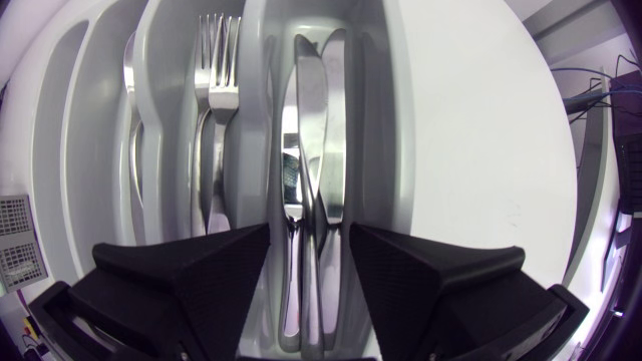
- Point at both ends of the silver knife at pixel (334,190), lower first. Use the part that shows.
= (325,349) and (334,29)
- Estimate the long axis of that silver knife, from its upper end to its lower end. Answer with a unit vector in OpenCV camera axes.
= x=-0.02, y=1.00, z=0.02
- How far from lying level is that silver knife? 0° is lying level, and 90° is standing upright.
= 1 degree
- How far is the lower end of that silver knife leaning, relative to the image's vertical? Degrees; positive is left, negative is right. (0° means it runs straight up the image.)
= 2
